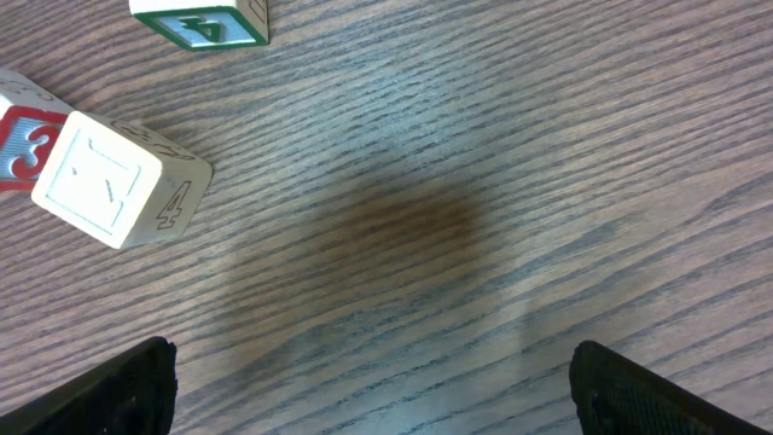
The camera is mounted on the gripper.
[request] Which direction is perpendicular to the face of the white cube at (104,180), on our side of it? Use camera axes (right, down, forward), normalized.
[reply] [-0.04, 0.08, -1.00]
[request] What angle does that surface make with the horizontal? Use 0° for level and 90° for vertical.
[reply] 1°
